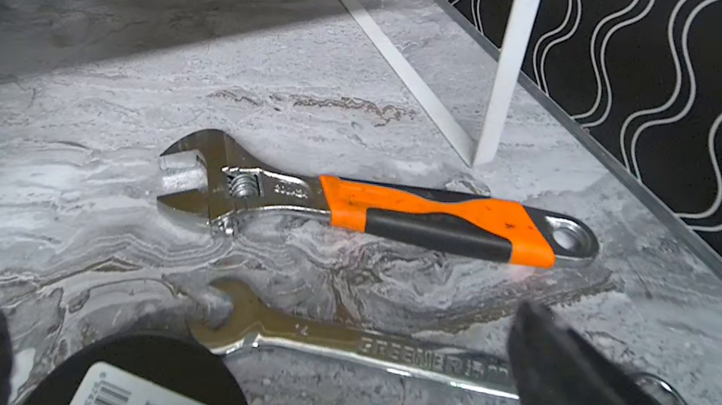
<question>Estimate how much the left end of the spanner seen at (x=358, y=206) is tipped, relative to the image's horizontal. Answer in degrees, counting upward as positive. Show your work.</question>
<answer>Ends: left (x=159, y=168); right (x=597, y=250)
Result: 11</answer>
